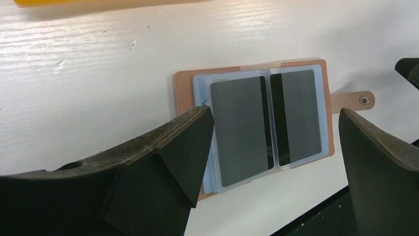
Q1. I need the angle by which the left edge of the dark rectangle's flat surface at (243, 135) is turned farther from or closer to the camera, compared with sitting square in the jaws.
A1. 40 degrees closer to the camera

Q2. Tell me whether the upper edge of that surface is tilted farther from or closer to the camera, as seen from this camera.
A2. closer to the camera

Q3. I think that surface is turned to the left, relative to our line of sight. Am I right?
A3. no

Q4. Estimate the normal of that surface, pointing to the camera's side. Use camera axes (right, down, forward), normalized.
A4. x=0.41, y=0.08, z=-0.91

